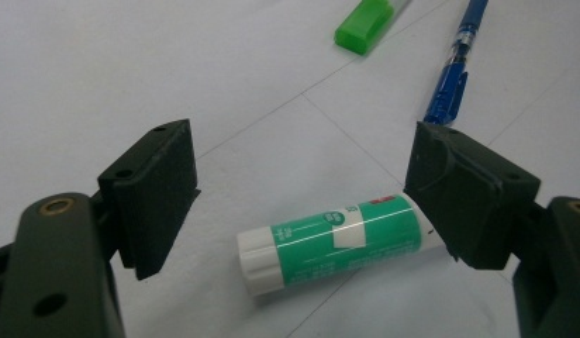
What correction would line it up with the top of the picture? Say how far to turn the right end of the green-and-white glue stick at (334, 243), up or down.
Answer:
turn it down by 16 deg
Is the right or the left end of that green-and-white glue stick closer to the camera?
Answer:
the left end
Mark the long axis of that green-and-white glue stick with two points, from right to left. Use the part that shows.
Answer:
(432, 215) and (241, 268)
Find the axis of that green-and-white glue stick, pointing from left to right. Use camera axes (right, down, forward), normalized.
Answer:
[0.96, -0.24, 0.14]
